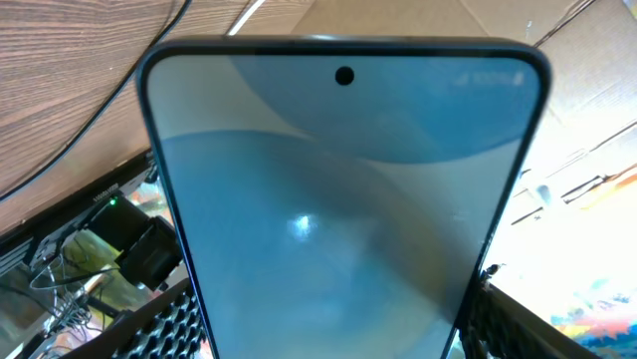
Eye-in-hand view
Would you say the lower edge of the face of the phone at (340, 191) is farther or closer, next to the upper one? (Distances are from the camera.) farther
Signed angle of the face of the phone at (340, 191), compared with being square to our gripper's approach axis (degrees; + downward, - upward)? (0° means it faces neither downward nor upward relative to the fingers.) 3
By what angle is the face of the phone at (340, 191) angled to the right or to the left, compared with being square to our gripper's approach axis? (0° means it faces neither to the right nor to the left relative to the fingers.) 1 degree right
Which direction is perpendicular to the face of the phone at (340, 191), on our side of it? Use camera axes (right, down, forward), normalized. [0.01, 0.49, -0.87]
